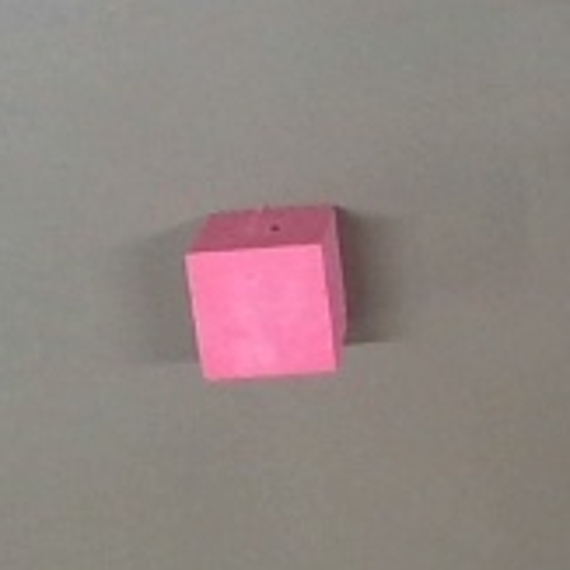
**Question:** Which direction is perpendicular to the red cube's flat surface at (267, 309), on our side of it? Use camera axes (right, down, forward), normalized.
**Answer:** x=-0.11, y=0.35, z=-0.93

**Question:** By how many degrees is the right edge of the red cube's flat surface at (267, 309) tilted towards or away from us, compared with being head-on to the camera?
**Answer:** Towards by 8°.

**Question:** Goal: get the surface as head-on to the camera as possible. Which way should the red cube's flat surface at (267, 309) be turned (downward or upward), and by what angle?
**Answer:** Turn it up by 22°.

